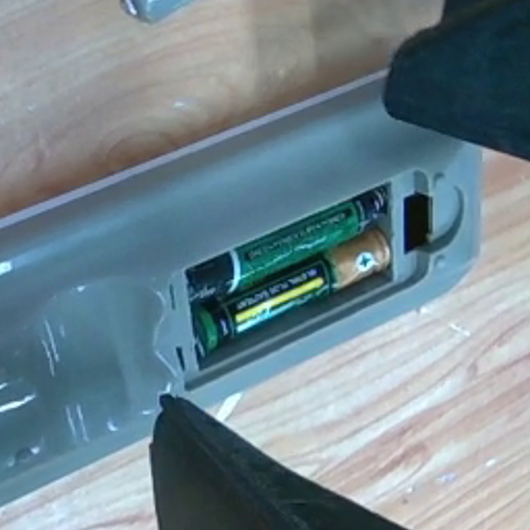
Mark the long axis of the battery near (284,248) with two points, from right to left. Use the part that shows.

(390,199) and (186,292)

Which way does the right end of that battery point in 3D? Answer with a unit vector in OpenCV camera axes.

(0.77, -0.37, 0.52)

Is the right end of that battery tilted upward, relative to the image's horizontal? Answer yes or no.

yes

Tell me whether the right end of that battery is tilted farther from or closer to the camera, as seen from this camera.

farther

